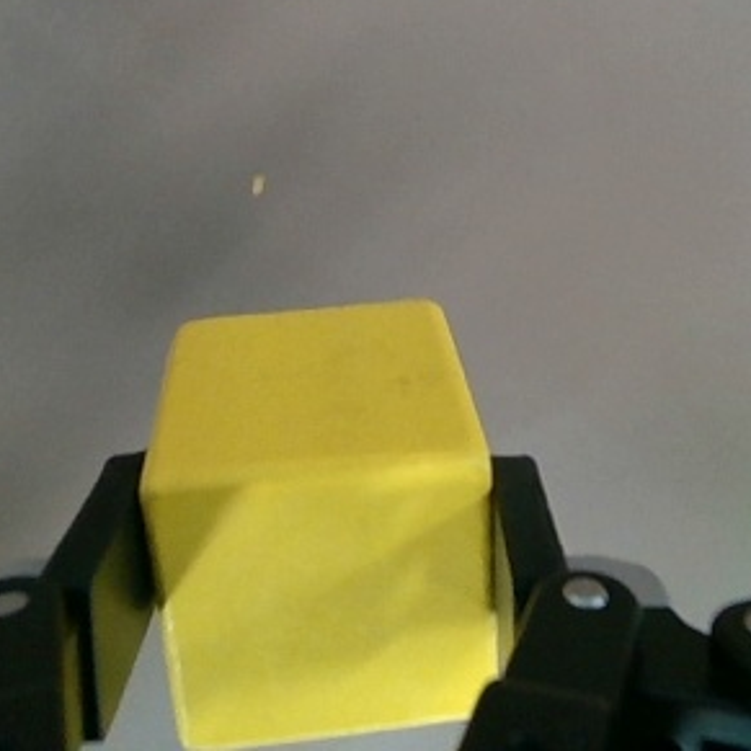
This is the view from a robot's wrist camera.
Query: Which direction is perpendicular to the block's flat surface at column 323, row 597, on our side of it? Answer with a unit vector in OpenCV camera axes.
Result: (0.03, 0.48, -0.88)
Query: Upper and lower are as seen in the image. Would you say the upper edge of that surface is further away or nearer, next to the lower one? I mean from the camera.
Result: nearer
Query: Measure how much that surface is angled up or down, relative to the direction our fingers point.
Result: down by 9°
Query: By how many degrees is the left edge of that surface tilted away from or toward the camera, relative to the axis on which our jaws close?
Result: toward the camera by 2°
